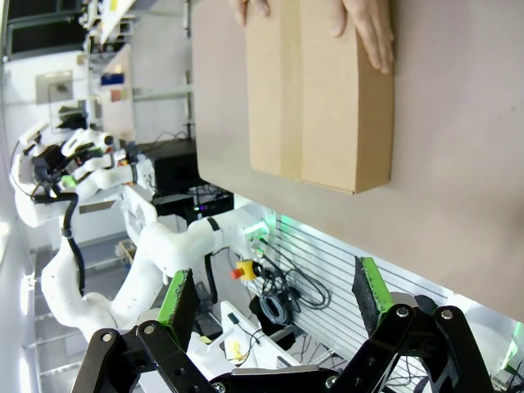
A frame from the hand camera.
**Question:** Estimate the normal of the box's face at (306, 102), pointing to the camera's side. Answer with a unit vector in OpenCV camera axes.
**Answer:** x=-0.79, y=0.20, z=-0.58

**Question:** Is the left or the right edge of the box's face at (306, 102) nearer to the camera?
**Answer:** Right.

